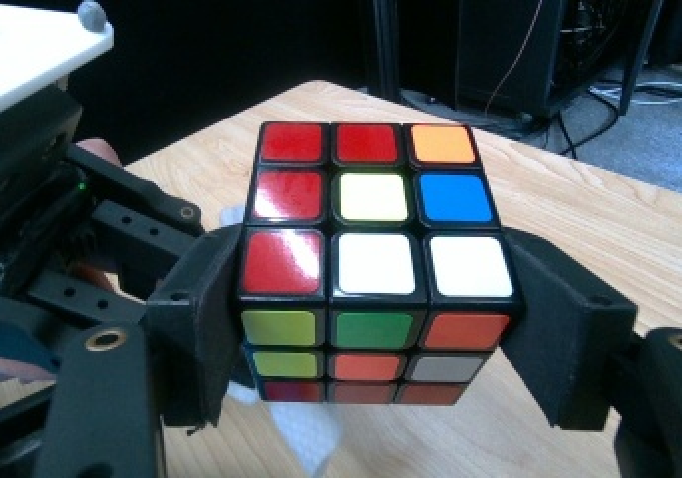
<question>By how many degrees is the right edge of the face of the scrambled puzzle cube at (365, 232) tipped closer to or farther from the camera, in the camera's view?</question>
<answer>farther by 5°</answer>
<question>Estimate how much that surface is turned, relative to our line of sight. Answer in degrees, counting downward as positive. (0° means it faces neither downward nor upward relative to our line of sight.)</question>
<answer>-39</answer>
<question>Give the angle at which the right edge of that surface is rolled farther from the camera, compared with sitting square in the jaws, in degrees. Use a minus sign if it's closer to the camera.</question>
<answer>-1</answer>
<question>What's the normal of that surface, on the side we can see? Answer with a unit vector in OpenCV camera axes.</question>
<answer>x=0.03, y=-0.62, z=-0.79</answer>
